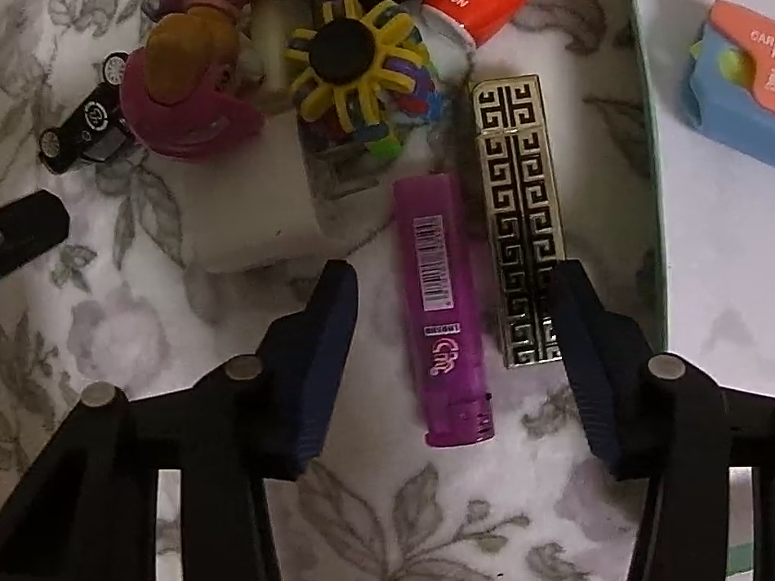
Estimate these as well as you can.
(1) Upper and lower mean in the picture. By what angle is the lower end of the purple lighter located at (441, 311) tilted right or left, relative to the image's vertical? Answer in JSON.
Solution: {"direction": "right", "degrees": 7}
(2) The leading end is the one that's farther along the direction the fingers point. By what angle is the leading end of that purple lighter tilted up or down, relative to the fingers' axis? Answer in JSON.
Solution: {"direction": "up", "degrees": 63}
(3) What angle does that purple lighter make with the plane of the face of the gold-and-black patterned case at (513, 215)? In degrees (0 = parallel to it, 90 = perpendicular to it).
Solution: 1°
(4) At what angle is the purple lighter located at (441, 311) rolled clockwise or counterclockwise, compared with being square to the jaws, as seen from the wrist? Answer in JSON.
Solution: {"direction": "counterclockwise", "degrees": 8}
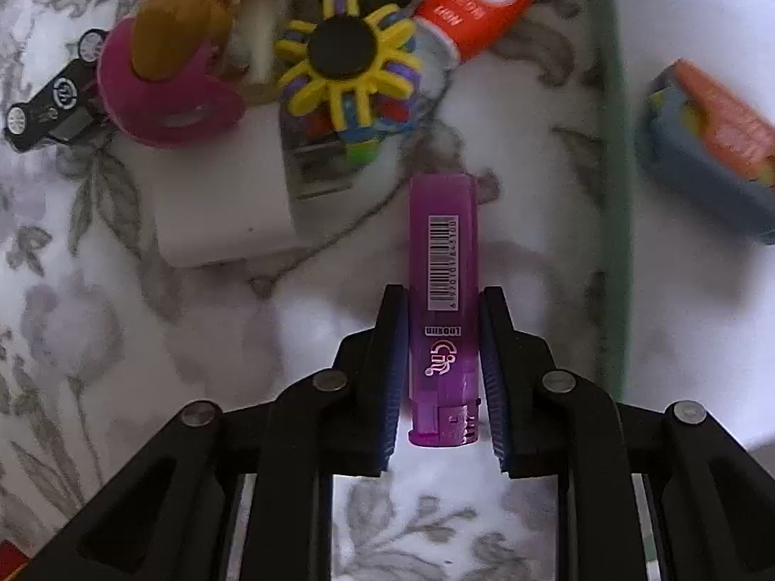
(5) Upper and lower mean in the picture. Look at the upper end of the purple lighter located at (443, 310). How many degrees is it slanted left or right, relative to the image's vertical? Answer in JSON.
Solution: {"direction": "none", "degrees": 0}
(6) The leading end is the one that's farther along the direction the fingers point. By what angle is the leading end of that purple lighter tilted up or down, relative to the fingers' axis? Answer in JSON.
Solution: {"direction": "up", "degrees": 65}
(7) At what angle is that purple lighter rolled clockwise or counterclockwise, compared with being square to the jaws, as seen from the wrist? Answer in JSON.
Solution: {"direction": "counterclockwise", "degrees": 1}
